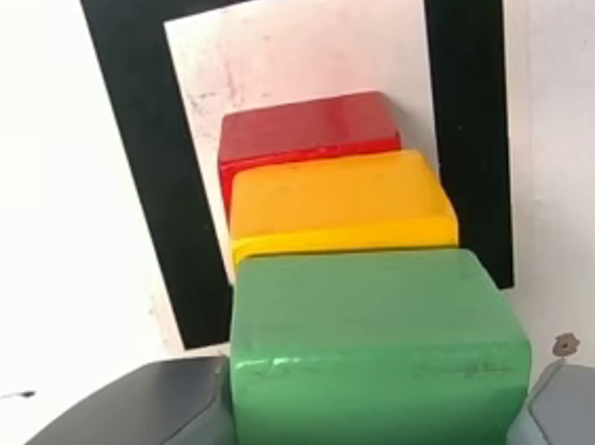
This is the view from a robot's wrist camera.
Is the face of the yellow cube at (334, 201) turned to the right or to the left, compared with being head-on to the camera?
to the left

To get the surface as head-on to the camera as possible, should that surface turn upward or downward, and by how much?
turn it 70° downward

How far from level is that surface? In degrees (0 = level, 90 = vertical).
90°

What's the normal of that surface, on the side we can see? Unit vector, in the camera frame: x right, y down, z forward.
[-0.09, -0.93, -0.36]

